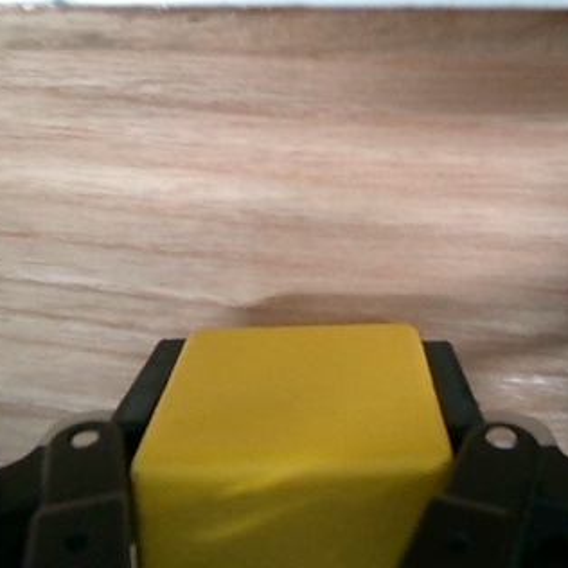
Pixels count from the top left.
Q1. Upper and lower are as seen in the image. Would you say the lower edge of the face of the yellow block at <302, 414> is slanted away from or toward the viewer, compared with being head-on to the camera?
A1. Toward.

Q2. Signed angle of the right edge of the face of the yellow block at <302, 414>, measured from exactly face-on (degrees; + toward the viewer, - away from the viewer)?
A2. 2

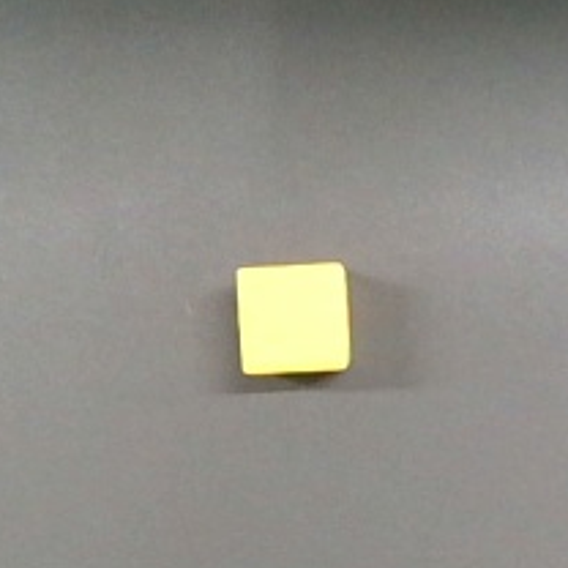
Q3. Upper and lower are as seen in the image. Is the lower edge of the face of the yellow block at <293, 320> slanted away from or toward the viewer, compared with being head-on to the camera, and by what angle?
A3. 1° toward.

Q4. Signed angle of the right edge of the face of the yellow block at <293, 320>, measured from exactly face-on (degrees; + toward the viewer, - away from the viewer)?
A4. 2

